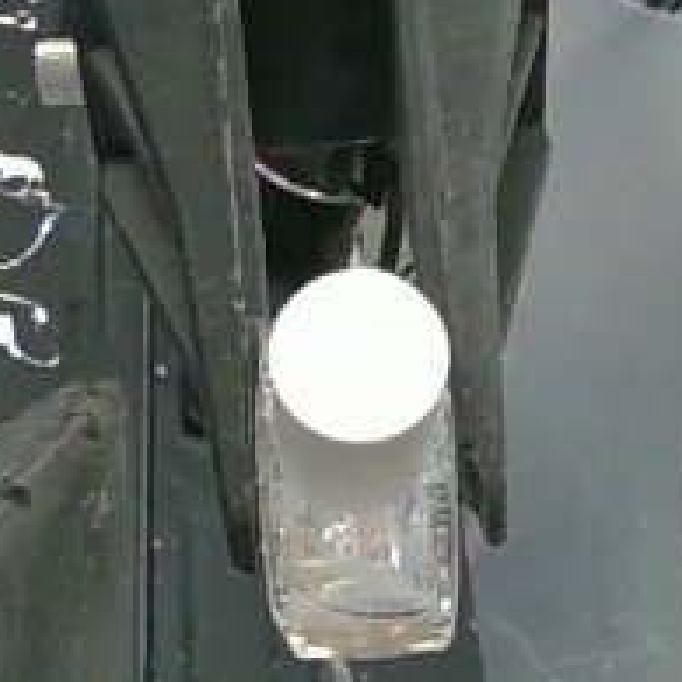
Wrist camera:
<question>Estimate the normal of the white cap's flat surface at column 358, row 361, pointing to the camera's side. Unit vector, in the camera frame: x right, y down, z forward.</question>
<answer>x=0.05, y=-0.23, z=-0.97</answer>
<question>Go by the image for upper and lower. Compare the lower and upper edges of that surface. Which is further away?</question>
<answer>upper</answer>
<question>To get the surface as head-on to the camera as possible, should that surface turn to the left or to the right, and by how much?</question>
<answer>turn it 4 degrees left</answer>
